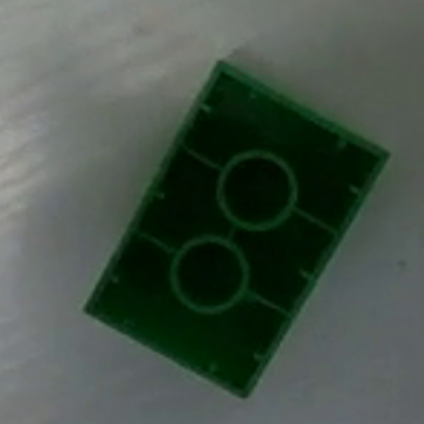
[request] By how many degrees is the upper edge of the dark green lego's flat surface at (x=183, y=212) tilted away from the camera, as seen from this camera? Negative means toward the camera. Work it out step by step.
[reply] Normal (right, down, forward): [-0.09, 0.07, -0.99]
Result: -4
